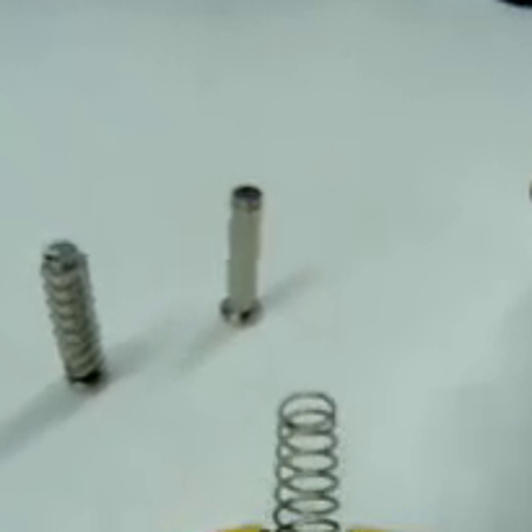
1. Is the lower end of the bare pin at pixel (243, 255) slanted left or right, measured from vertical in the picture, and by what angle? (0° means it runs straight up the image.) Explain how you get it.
Ends: lower (239, 325); upper (247, 185)
Result: left by 3 degrees
